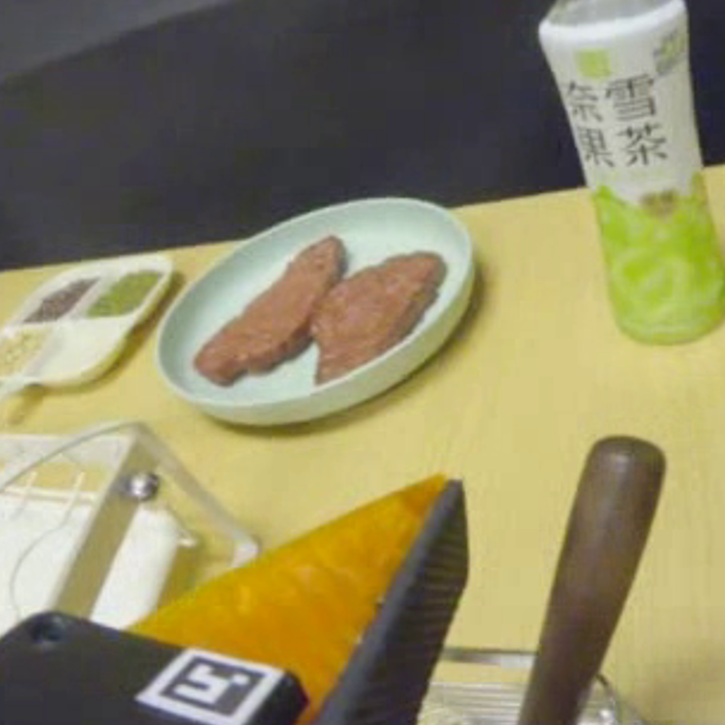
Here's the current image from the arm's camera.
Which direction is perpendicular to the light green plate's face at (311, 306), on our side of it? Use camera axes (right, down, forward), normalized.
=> [-0.38, -0.73, -0.58]
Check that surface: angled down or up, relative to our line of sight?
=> Up.
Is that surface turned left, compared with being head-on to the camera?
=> Yep.
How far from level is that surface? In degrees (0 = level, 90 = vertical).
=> 2 degrees.
